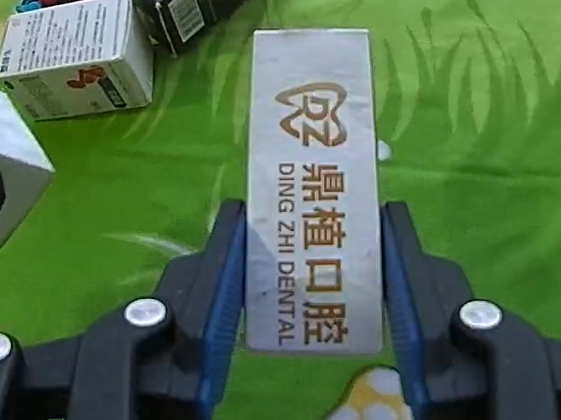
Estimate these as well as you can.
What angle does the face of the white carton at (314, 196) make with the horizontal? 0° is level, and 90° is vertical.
7°
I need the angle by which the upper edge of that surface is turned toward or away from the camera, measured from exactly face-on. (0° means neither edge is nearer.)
14° away
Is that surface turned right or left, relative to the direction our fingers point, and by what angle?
3° left
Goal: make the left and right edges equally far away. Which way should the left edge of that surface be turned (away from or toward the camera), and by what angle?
Turn it 2° toward the camera
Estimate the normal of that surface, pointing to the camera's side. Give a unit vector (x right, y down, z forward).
x=-0.10, y=-0.21, z=-0.97
